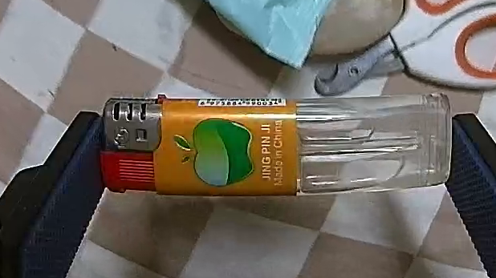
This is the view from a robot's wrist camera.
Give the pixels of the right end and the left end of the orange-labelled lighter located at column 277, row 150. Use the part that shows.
column 454, row 136 and column 99, row 149

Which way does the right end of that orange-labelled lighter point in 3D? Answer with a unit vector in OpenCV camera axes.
(1.00, -0.03, 0.05)

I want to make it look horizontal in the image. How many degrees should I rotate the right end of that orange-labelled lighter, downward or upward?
turn it down by 2 degrees

